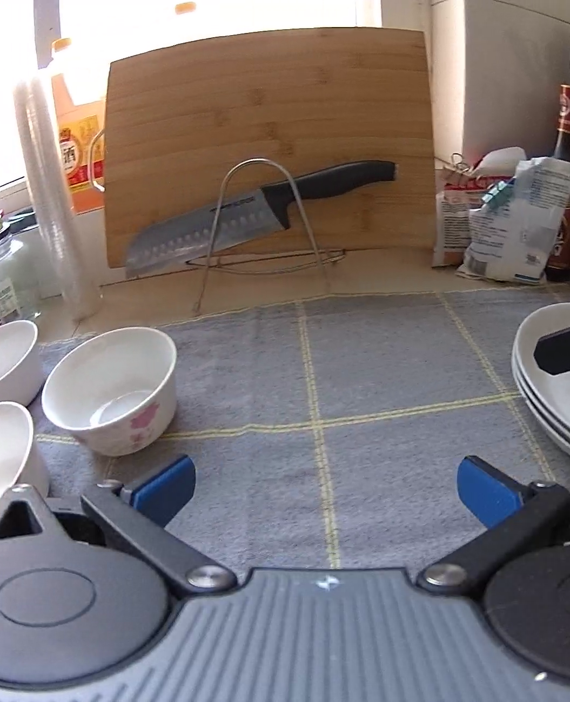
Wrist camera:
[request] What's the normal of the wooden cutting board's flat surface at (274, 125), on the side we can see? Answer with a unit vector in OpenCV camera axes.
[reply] [-0.08, 0.27, -0.96]
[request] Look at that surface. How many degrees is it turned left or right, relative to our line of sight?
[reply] 6° left
